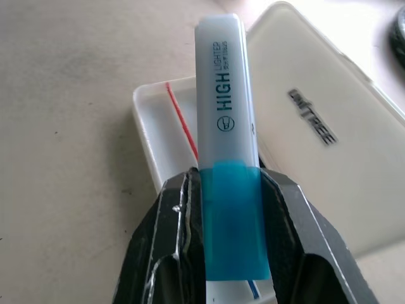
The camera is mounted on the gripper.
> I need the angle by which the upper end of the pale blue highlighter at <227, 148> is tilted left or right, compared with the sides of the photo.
Left by 4 degrees
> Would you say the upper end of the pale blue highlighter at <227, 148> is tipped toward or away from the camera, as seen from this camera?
Away
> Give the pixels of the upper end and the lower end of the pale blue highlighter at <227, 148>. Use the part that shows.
<217, 15> and <235, 280>
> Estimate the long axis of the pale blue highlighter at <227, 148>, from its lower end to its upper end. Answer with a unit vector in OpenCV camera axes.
[-0.03, -0.93, 0.36]
